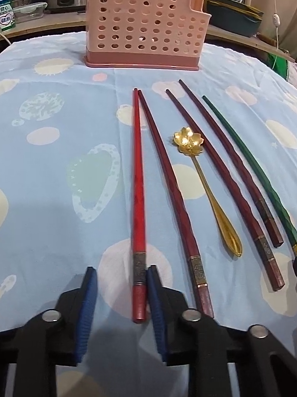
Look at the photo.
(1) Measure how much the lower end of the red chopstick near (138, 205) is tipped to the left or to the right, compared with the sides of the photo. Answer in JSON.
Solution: {"direction": "right", "degrees": 1}
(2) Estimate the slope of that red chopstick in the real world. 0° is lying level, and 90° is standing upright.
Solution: 0 degrees
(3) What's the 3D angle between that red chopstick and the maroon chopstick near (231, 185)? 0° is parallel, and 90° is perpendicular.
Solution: 14 degrees
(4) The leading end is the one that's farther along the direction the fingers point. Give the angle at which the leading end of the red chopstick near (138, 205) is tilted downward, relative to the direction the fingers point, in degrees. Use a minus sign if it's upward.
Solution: -43
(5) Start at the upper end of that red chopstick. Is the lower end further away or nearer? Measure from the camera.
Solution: nearer
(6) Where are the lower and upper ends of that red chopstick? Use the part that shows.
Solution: (138, 322) and (135, 88)
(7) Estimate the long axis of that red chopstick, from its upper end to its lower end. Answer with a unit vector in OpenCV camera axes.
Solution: (0.04, 0.81, -0.58)
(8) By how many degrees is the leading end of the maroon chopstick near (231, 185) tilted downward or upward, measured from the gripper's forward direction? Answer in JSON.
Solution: {"direction": "up", "degrees": 43}
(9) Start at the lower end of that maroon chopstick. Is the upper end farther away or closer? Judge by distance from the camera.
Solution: farther away
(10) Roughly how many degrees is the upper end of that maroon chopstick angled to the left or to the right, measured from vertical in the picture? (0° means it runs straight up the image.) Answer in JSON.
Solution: {"direction": "left", "degrees": 30}
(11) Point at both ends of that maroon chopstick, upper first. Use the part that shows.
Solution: (166, 90) and (279, 289)
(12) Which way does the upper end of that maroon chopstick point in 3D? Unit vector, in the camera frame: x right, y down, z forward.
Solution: (-0.28, -0.80, 0.54)
